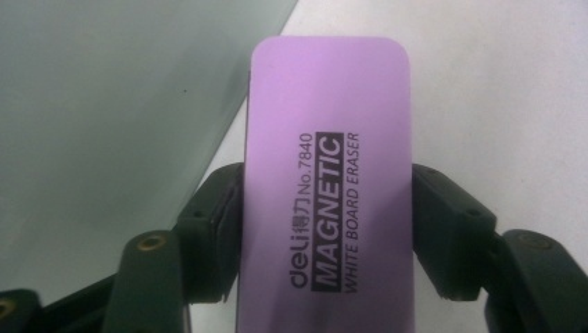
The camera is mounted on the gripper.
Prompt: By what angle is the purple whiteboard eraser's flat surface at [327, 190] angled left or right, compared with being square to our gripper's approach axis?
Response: 0°.

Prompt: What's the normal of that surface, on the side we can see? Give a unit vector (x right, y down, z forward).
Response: x=0.00, y=-0.11, z=-0.99

